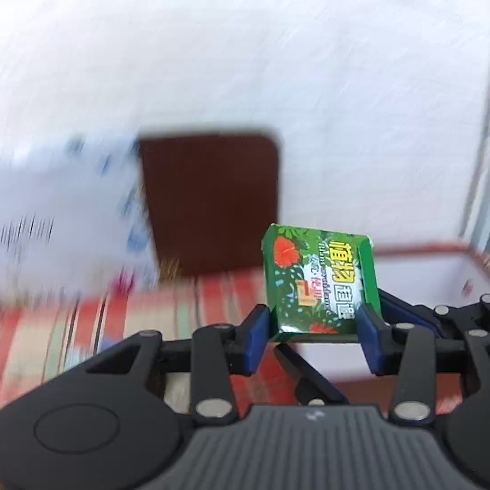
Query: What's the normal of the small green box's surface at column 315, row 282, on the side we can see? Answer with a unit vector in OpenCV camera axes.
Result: [0.13, -0.42, -0.90]
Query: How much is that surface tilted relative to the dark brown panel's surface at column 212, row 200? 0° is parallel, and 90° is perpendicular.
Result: 51 deg
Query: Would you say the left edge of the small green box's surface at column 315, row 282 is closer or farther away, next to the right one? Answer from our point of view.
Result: closer
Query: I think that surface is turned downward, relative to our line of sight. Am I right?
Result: no
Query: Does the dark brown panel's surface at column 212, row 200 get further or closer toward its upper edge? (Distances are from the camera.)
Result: closer
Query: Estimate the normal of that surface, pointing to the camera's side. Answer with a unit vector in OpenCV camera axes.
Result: [0.23, 0.44, -0.87]
